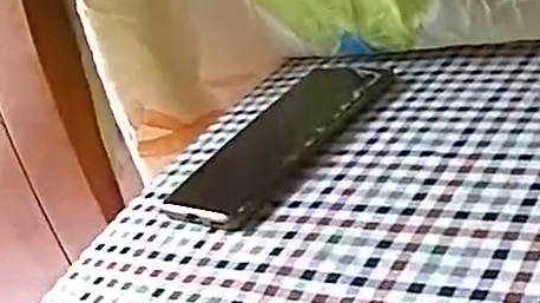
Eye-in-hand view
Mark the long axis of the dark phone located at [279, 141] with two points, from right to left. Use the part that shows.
[386, 55] and [178, 233]
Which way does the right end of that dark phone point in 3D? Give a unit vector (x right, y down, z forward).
[0.68, -0.53, 0.50]
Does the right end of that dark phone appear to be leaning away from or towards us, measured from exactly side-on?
away
